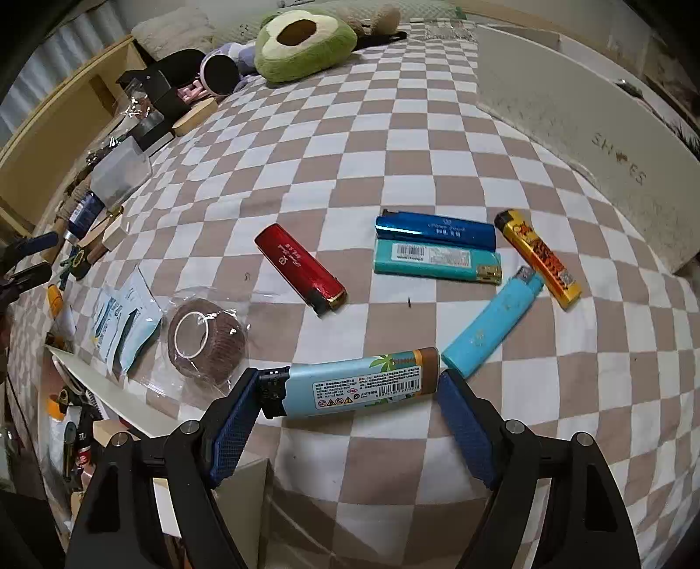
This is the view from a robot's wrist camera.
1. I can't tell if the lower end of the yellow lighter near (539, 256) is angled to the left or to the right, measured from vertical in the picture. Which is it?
To the right.
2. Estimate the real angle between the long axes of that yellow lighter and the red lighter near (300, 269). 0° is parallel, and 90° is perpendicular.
16°.
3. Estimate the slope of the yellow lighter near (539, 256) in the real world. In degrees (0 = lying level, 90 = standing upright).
1°.
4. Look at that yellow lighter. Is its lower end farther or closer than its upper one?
Closer.
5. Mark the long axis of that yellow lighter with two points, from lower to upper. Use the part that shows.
(573, 303) and (500, 212)
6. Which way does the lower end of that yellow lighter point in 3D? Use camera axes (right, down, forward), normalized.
x=0.41, y=0.76, z=-0.50
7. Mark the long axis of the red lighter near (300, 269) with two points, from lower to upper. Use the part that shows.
(337, 309) and (264, 229)
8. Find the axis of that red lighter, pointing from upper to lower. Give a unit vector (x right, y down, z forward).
x=0.65, y=0.64, z=-0.42
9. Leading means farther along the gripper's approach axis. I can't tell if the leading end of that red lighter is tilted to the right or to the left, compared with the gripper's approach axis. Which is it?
To the left.
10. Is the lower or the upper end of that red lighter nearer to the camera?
The lower end.
